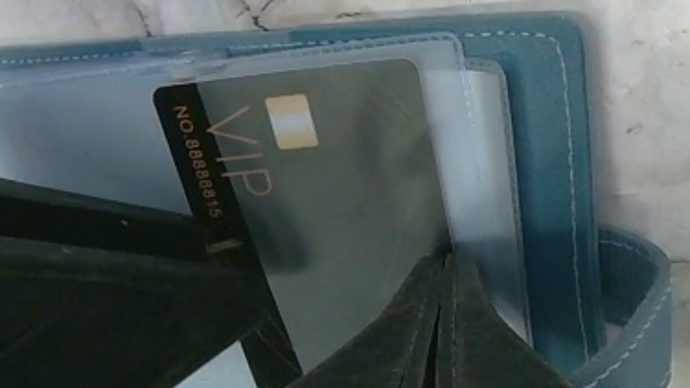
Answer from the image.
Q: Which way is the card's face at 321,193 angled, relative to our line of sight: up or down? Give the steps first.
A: Normal (right, down, forward): x=-0.30, y=0.44, z=-0.84
Result: Down
